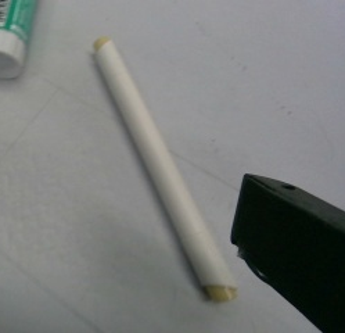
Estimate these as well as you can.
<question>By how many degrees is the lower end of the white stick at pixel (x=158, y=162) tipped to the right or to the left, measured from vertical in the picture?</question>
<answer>26 degrees to the right</answer>
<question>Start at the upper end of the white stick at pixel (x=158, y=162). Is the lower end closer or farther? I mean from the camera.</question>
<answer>Closer</answer>
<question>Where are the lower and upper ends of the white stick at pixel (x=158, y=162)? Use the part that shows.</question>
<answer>(x=225, y=301) and (x=98, y=39)</answer>
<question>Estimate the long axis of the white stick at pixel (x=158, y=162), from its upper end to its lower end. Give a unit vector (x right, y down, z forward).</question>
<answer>x=0.42, y=0.89, z=-0.20</answer>
